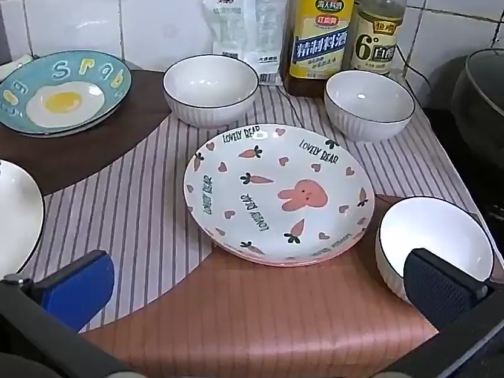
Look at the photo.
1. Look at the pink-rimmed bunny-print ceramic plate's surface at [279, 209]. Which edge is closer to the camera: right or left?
the left edge
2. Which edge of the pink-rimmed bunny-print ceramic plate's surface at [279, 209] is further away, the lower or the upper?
the upper edge
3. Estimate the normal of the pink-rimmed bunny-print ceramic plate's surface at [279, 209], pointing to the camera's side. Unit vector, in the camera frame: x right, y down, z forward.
[0.07, -0.70, -0.71]
